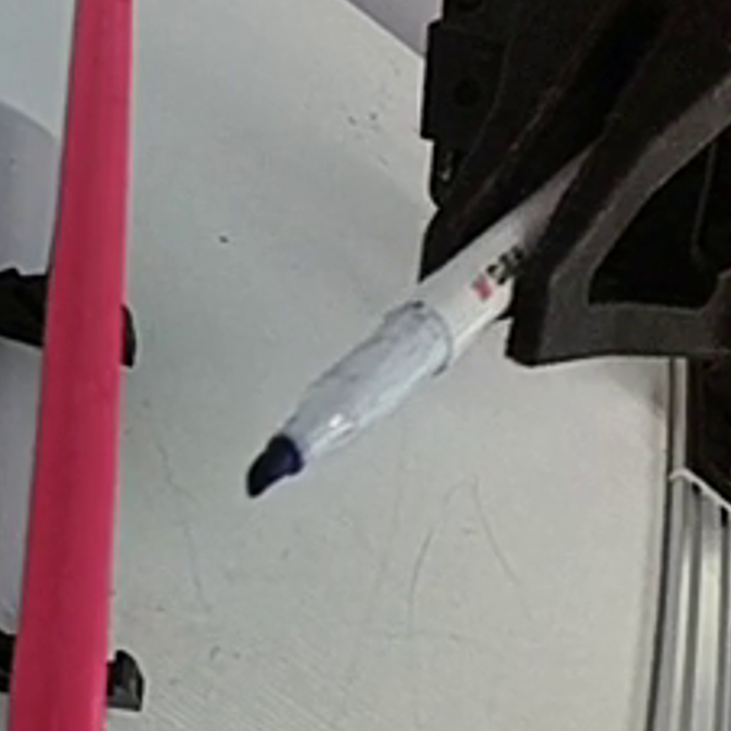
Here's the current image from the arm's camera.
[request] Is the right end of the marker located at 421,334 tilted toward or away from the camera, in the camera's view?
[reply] Away from the camera.
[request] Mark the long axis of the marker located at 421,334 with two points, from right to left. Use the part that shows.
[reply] 586,165 and 250,496
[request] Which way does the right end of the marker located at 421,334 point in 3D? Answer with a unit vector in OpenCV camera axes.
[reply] [0.52, -0.48, 0.71]
